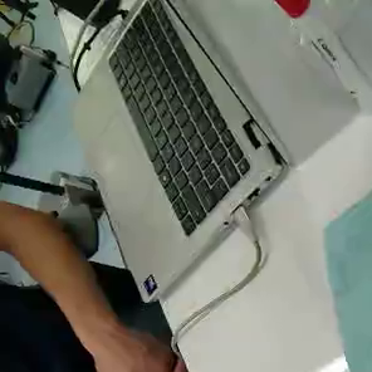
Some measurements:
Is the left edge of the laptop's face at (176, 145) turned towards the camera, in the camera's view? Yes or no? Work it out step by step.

Normal (right, down, forward): (-0.81, -0.25, -0.53)
Result: No

